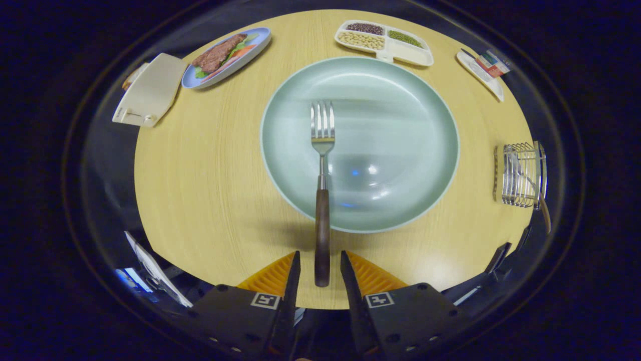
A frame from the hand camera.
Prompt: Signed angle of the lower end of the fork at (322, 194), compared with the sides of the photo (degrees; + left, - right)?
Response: 0

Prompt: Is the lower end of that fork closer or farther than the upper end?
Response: closer

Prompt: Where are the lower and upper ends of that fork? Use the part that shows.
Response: (322, 287) and (323, 101)

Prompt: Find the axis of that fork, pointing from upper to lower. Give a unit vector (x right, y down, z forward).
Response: [-0.01, 0.94, -0.33]

